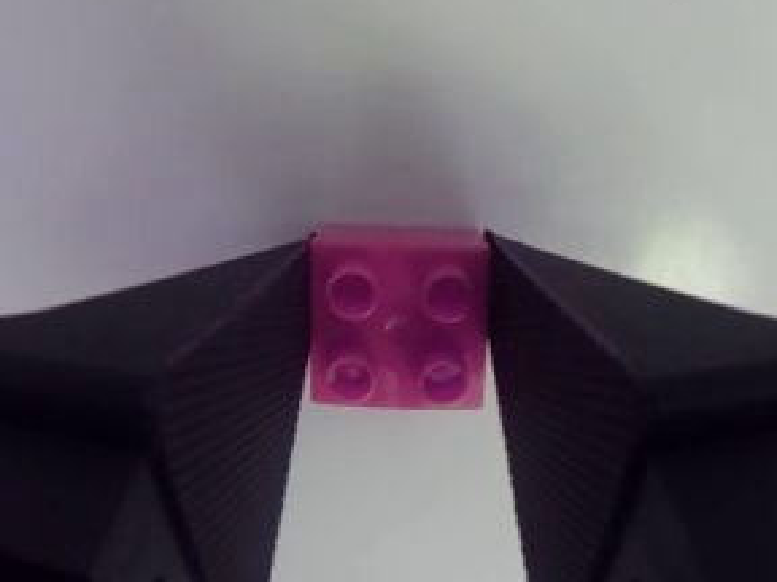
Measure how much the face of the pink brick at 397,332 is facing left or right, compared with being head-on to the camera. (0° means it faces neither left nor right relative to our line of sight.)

Left by 2 degrees

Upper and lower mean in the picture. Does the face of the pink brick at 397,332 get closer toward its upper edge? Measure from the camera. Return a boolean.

True

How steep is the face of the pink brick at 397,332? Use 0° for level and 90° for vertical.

3 degrees

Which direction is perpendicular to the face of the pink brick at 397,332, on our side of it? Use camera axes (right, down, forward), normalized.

[-0.04, 0.32, -0.95]

